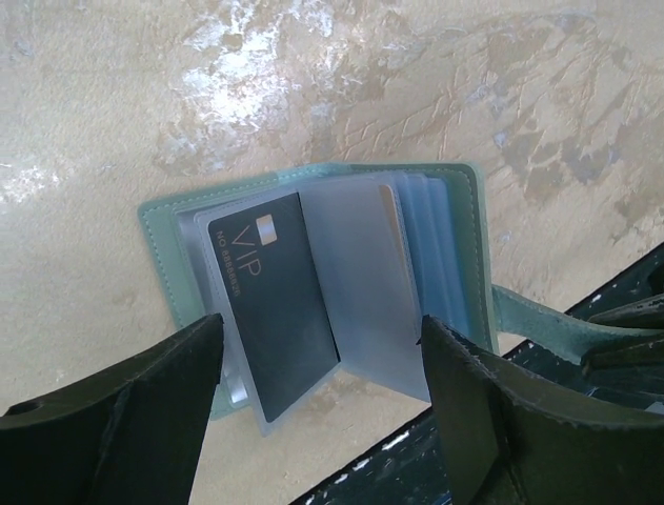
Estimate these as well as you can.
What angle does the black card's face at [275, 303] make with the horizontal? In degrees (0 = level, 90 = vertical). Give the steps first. Normal (right, down, forward): [0.69, 0.05, -0.72]
Up: [0.31, 0.22, -0.93]
Result: 27°
